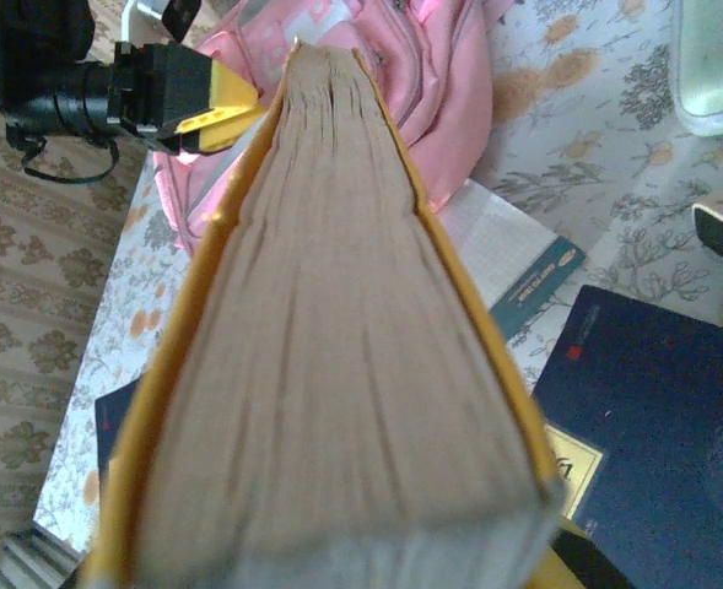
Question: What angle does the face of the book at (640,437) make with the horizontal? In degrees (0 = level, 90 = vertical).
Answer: 4 degrees

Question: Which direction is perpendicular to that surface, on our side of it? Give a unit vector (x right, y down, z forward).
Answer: [-0.57, -0.27, -0.78]

